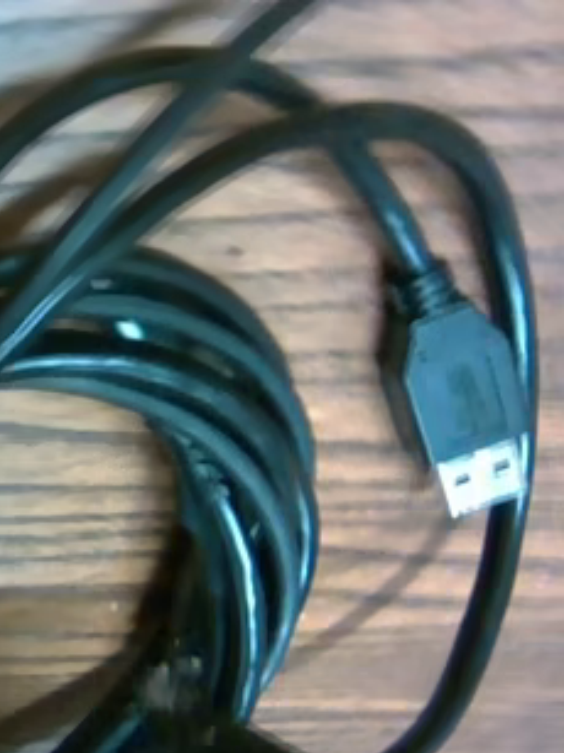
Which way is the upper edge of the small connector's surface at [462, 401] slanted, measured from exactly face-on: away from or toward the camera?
Toward
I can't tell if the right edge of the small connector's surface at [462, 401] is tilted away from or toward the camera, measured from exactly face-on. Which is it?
Away
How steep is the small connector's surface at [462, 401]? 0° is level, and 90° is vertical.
5 degrees
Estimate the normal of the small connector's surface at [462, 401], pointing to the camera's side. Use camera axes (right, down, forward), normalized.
x=0.54, y=0.29, z=-0.79
